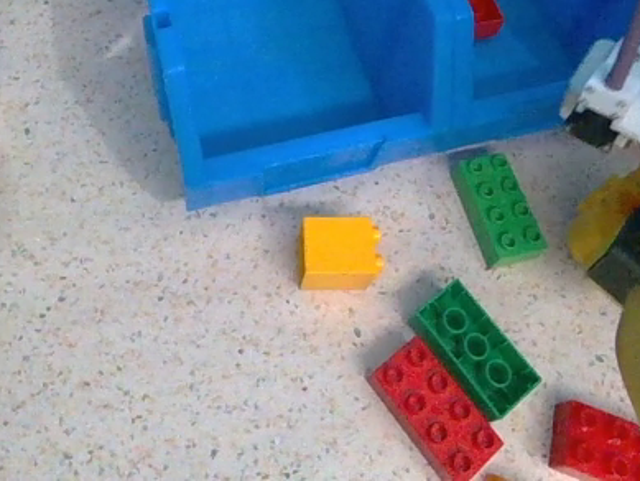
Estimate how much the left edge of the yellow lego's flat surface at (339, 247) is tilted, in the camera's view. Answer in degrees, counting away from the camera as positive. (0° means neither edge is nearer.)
-9
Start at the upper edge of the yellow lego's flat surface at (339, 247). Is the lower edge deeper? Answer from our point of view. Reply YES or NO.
NO
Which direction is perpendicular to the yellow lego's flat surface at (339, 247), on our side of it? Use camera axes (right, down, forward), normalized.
(0.12, -0.30, -0.95)
